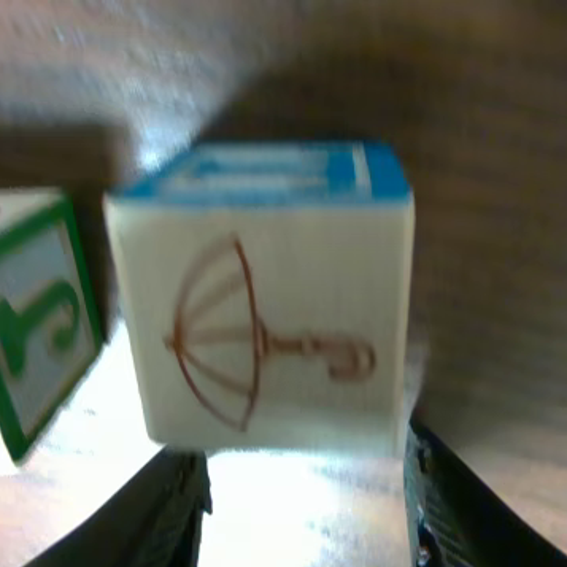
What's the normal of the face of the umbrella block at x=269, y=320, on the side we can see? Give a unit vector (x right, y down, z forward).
(-0.11, 0.42, -0.90)
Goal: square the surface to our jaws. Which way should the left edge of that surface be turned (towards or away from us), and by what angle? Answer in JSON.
{"turn": "towards", "degrees": 4}
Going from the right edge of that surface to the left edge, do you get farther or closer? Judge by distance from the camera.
farther
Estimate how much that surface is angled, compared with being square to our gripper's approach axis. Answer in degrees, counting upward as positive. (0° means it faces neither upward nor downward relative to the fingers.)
0
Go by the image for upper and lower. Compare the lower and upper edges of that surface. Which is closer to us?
upper
